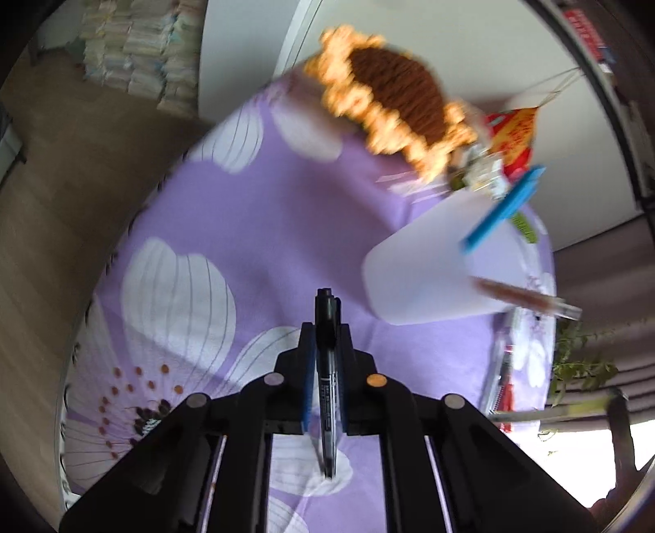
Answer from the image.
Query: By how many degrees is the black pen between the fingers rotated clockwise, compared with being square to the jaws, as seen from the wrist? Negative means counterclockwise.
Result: -1
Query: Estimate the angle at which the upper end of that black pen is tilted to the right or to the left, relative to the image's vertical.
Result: 1° left
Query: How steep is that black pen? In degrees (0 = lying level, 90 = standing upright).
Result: 17°
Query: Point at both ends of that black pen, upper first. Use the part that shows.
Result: column 326, row 288 and column 329, row 478
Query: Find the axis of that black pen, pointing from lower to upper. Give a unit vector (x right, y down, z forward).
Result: x=-0.01, y=-1.00, z=-0.03
